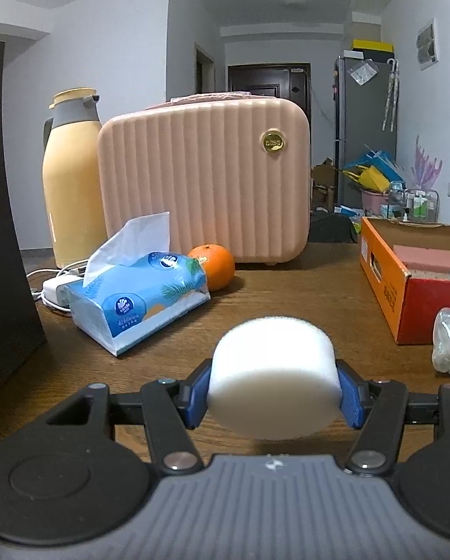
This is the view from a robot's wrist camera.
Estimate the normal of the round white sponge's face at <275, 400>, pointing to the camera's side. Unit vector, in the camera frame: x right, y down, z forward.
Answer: [-0.11, 0.47, -0.88]
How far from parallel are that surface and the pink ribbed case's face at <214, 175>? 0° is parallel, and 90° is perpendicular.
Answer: 5 deg.
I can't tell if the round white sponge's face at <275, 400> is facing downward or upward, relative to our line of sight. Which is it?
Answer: Down.
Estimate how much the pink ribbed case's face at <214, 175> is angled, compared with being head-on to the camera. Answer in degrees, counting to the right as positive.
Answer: -12
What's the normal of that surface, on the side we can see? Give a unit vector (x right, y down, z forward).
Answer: [-0.17, 0.41, -0.90]
